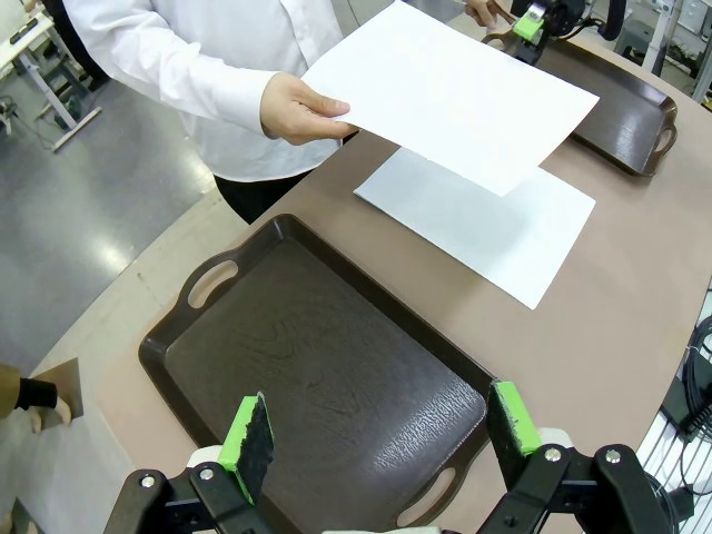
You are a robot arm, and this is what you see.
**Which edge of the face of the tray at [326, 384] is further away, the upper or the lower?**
The upper edge

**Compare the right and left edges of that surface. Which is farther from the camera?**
The left edge

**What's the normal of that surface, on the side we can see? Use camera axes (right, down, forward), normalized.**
[-0.11, -0.45, -0.88]

